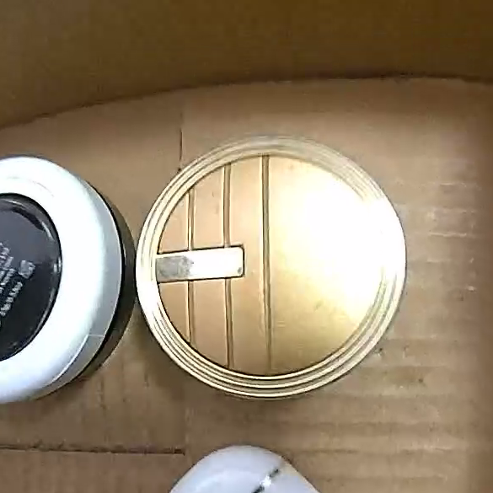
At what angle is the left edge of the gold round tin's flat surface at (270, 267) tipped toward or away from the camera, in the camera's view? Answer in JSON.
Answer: {"direction": "away", "degrees": 8}
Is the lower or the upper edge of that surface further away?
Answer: the upper edge
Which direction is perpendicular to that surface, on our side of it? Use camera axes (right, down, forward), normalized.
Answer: (-0.19, -0.19, -0.96)
